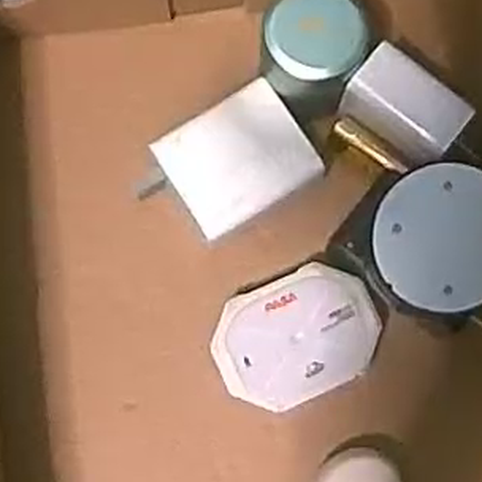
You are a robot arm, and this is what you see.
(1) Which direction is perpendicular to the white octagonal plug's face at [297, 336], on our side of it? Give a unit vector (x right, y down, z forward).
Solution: x=-0.01, y=-0.16, z=-0.99
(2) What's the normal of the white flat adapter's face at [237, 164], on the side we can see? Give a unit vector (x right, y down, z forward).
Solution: x=0.01, y=-0.15, z=-0.99
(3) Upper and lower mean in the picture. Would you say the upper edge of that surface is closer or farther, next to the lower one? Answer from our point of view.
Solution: Farther
